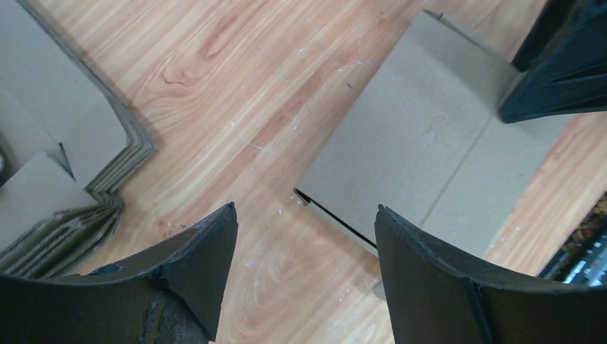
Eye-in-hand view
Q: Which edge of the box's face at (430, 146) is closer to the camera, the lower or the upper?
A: lower
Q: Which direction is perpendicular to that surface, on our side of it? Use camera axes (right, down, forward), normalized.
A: (-0.05, -0.11, -0.99)
